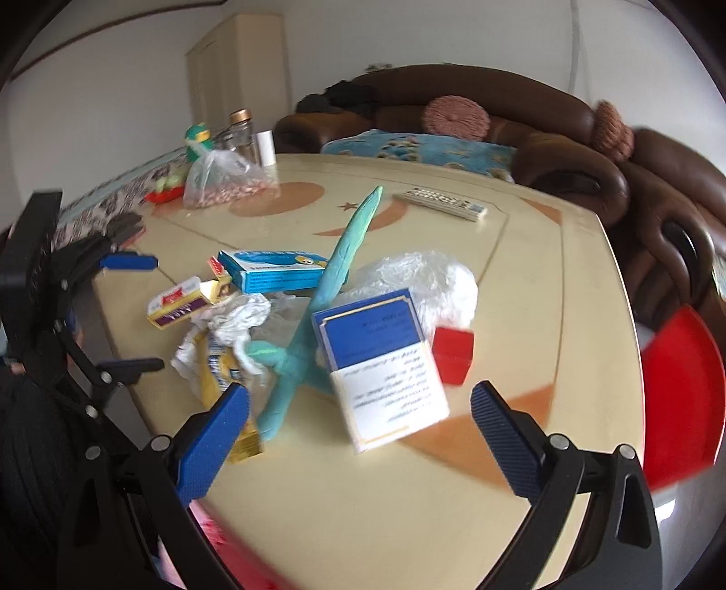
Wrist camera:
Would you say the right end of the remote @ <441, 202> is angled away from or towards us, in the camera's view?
Towards

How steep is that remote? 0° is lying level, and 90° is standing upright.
0 deg

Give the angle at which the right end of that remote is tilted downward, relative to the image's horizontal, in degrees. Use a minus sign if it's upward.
16

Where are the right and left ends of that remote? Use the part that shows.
<485, 216> and <396, 190>

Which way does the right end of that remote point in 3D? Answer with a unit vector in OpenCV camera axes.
x=0.76, y=0.40, z=-0.52

